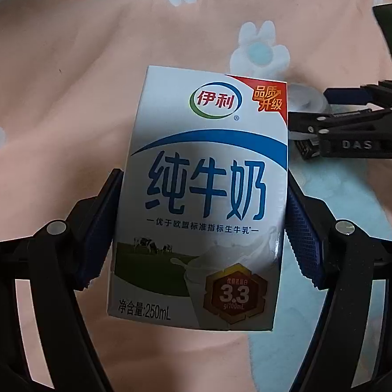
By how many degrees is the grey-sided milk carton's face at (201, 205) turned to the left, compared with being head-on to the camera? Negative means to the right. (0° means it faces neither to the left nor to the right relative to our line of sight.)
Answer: -3
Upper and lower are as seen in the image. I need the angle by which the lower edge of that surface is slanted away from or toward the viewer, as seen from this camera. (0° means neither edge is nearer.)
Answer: Toward by 6°
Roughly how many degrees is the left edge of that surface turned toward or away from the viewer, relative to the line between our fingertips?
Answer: Toward by 2°
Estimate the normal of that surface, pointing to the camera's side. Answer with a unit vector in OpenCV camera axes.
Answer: [0.03, -0.13, -0.99]
